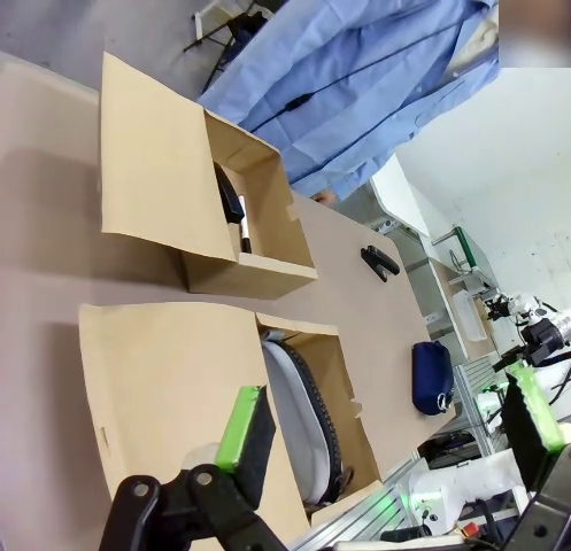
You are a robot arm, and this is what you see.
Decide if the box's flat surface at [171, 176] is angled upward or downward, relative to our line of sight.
Upward.

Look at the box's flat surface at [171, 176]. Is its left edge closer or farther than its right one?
Closer.

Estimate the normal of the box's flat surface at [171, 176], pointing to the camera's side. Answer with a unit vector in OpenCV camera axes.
(0.81, -0.40, -0.42)

